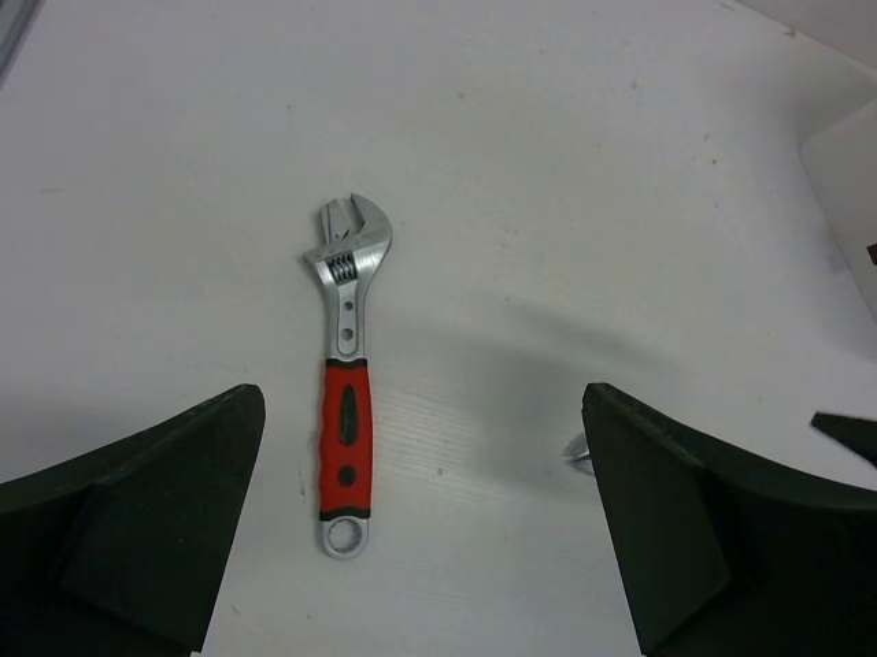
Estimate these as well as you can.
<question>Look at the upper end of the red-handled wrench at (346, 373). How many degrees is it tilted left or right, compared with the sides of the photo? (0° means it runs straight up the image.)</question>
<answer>0°</answer>
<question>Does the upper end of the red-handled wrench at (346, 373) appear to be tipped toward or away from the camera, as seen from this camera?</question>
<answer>Away from the camera</answer>
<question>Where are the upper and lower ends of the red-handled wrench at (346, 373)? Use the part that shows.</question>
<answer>(347, 194) and (346, 558)</answer>
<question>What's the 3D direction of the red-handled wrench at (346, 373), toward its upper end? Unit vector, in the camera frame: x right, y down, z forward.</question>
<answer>x=-0.03, y=-0.98, z=0.21</answer>
